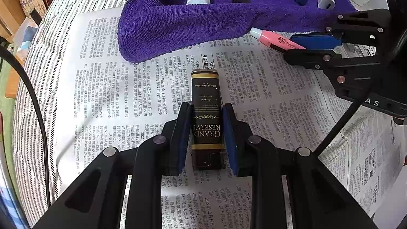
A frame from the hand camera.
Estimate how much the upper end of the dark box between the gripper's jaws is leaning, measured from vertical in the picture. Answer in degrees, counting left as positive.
3
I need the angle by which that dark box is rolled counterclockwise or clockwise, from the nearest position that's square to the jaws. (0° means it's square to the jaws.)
Counterclockwise by 3 degrees.
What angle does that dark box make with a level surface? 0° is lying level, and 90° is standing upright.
1 degree.
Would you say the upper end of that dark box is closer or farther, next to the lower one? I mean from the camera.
Farther.
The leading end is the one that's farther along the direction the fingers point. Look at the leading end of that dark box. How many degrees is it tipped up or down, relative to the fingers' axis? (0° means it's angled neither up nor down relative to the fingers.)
Up by 46 degrees.
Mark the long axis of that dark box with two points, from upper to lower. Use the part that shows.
(x=205, y=69) and (x=210, y=170)
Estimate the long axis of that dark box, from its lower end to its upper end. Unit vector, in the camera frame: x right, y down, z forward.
x=-0.04, y=-0.98, z=0.20
